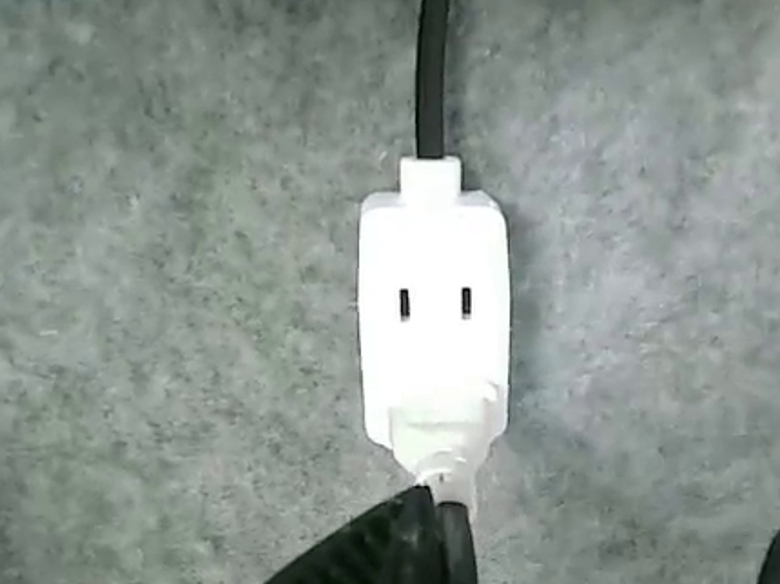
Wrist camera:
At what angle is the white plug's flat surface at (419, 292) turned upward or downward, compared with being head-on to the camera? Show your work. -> Normal (right, down, forward): [-0.10, 0.00, -1.00]
Result: 0°.
